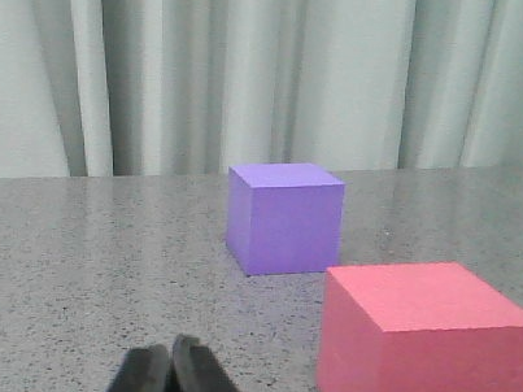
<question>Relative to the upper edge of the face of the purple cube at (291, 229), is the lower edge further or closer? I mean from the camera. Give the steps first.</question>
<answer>Normal (right, down, forward): [0.29, 0.31, -0.90]
Result: further</answer>
